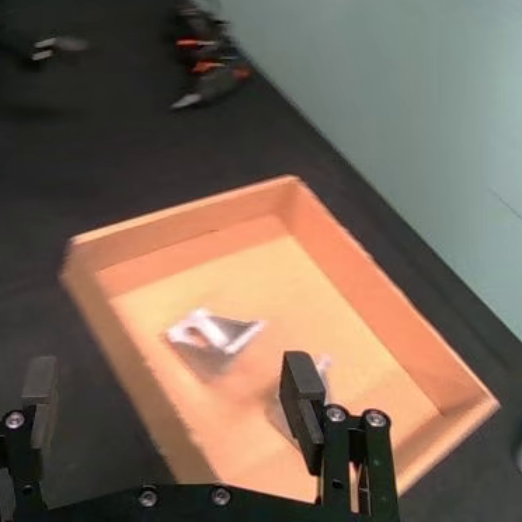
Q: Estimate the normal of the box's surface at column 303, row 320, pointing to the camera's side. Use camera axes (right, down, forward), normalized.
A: (0.46, -0.58, -0.67)
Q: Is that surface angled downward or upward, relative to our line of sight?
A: Up
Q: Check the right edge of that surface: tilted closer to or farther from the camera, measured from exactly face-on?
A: Farther
